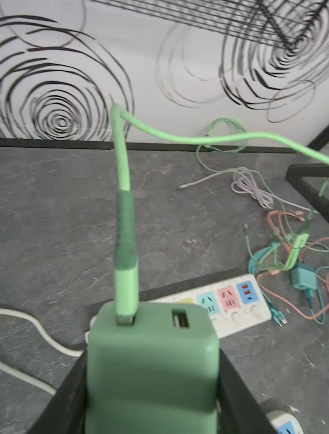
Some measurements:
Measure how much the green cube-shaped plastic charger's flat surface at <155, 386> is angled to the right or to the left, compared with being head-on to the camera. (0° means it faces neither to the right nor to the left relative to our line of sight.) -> 0°
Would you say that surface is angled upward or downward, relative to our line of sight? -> Down
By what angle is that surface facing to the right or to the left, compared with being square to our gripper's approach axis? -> 1° left
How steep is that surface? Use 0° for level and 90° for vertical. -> 39°
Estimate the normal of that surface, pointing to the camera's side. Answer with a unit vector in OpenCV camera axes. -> [0.04, 0.08, -1.00]
